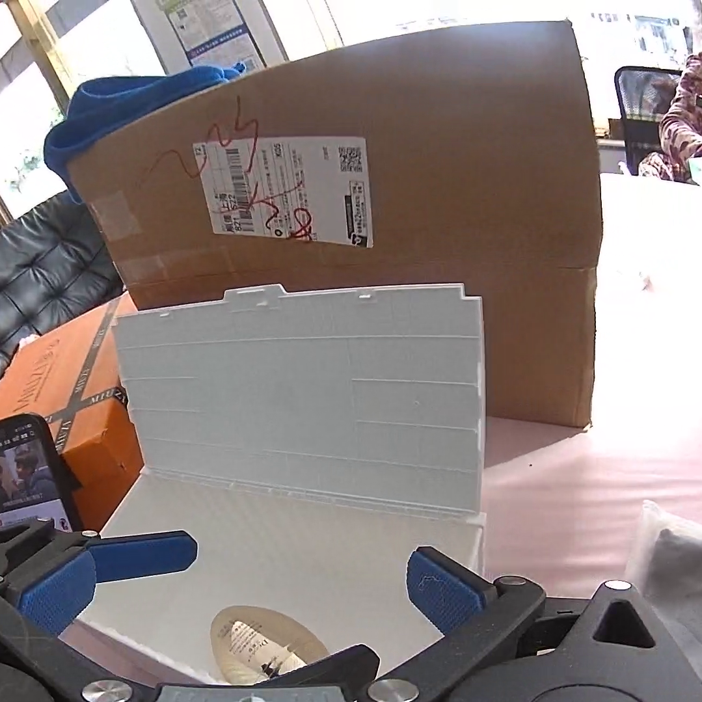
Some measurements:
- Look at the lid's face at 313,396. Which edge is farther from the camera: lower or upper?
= Lower
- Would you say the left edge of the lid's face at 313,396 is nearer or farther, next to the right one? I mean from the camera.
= Farther
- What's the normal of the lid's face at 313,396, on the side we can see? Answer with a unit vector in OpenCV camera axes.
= [-0.37, 0.25, -0.89]
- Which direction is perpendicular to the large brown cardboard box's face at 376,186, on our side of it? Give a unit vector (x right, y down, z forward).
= [-0.37, 0.58, -0.73]
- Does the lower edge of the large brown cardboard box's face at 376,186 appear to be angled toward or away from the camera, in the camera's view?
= Away
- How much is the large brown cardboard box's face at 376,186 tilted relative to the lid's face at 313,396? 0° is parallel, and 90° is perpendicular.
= 21 degrees
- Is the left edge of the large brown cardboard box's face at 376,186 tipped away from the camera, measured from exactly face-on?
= Yep
